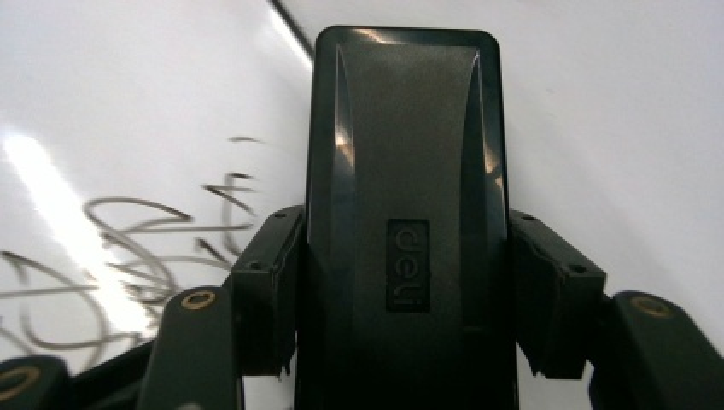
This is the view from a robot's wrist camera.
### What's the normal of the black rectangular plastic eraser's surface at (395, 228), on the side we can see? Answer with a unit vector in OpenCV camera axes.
[0.03, -0.17, -0.98]

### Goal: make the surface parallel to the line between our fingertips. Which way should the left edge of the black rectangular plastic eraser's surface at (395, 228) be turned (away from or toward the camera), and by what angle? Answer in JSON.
{"turn": "away", "degrees": 1}

